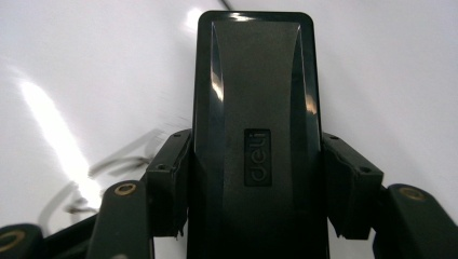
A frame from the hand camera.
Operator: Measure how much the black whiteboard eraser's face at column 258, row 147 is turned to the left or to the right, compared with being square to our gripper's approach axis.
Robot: To the left by 2°
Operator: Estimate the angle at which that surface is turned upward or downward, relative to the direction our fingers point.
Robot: Upward by 29°
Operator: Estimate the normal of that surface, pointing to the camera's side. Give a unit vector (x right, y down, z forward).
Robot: x=-0.01, y=-0.21, z=-0.98
